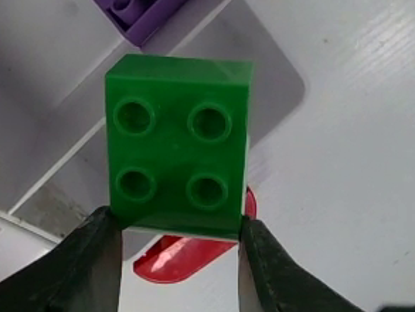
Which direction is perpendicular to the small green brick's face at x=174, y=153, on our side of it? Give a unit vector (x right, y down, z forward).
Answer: x=-0.09, y=0.45, z=-0.89
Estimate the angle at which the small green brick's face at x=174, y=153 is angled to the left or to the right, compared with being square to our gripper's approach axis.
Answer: left by 6°
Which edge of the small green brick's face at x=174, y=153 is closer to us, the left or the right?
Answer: right
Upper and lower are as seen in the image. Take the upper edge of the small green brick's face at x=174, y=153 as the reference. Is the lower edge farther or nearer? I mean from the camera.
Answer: farther
